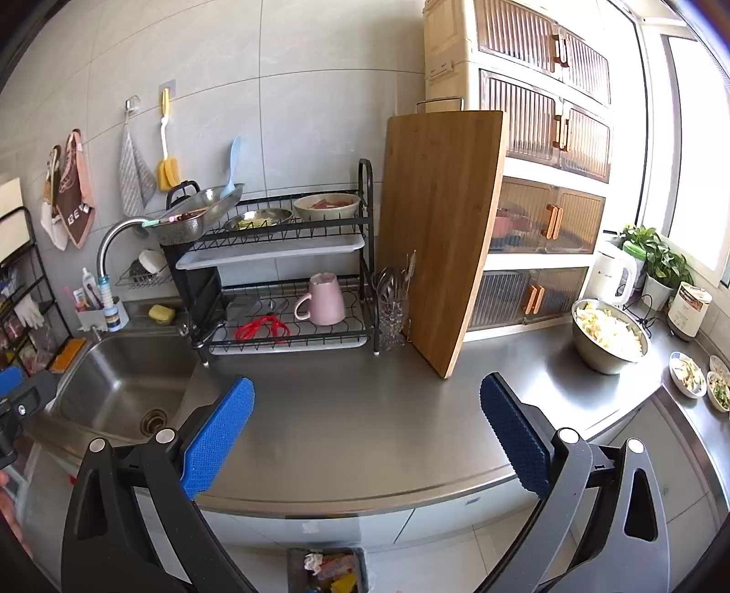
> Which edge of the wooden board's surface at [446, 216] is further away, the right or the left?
left
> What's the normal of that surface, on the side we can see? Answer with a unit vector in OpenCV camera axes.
(-0.92, 0.14, -0.37)
